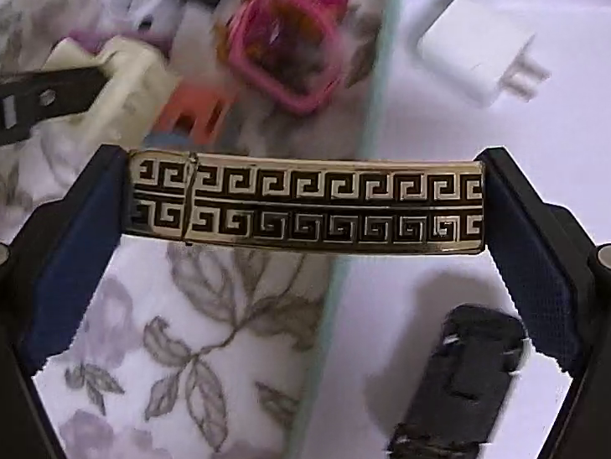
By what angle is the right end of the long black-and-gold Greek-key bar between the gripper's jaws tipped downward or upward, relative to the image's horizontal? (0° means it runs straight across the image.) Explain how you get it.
Ends: right (486, 213); left (124, 185)
Result: 4° down
